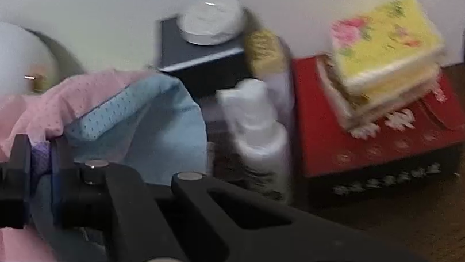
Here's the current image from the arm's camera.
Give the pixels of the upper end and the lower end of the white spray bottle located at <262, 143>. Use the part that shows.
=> <241, 81> and <280, 206>
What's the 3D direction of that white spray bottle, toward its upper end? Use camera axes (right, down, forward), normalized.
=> x=-0.30, y=-0.74, z=-0.60
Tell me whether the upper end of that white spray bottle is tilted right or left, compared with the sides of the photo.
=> left
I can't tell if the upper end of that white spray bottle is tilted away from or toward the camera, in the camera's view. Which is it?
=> toward
